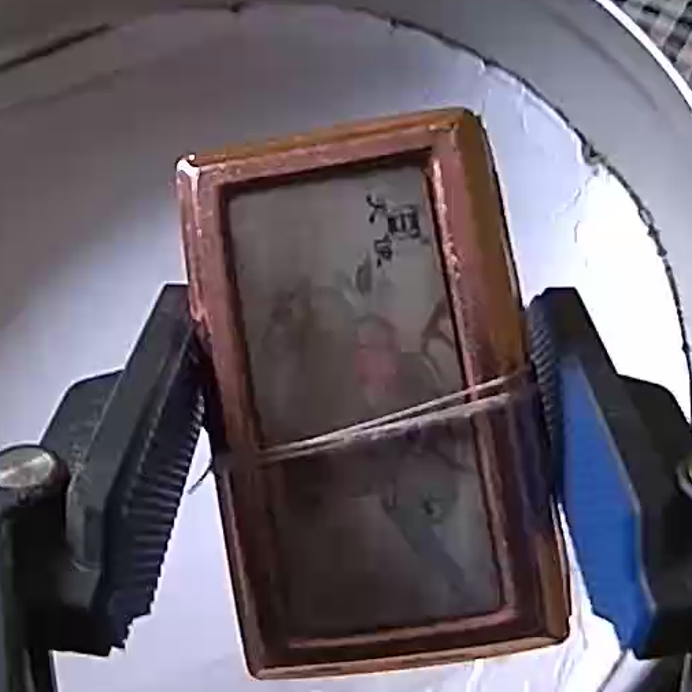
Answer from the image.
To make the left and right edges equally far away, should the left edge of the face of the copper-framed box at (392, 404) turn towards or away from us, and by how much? Turn it 5° towards us.
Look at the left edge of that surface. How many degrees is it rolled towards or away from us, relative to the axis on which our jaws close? 7° away.
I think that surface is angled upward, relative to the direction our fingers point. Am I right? Yes.
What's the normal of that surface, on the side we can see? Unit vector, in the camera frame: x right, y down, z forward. x=-0.14, y=-0.05, z=-0.99
